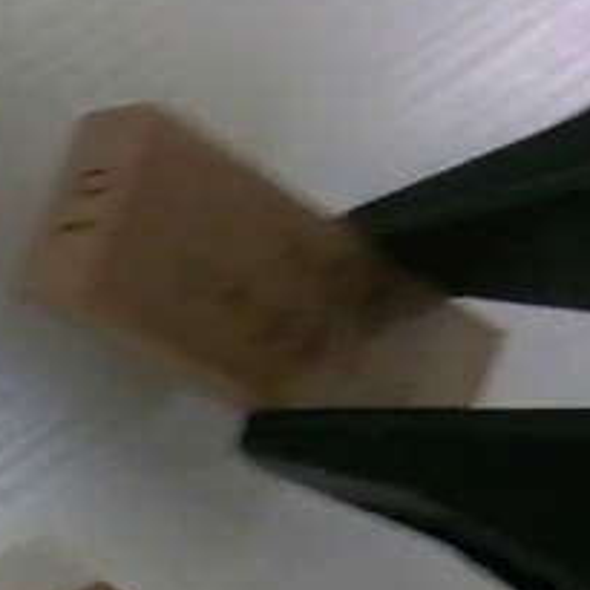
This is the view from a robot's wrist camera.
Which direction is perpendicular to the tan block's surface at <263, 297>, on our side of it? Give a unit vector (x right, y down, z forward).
x=0.68, y=0.15, z=-0.71
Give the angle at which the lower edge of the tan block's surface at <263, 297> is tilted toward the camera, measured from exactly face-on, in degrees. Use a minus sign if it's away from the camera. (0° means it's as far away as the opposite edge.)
-12
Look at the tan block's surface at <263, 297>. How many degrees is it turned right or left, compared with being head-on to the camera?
right by 42°
